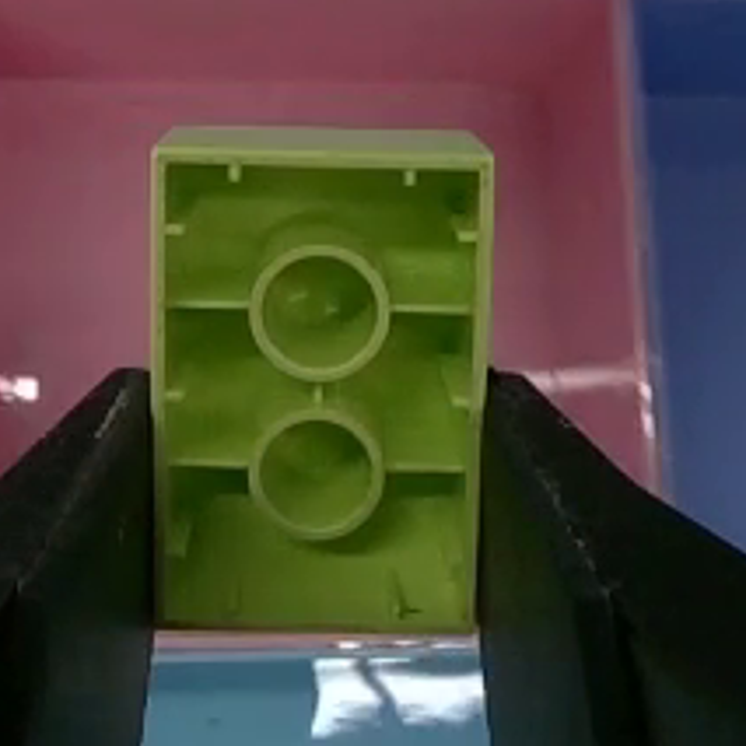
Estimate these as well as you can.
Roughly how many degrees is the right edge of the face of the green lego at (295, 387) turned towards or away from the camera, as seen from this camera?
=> Away from the camera by 4°.
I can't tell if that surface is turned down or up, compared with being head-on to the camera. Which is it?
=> Down.
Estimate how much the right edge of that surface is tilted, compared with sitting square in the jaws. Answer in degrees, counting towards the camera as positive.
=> -5
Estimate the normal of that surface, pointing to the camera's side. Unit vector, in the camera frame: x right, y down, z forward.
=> (0.12, 0.15, -0.98)
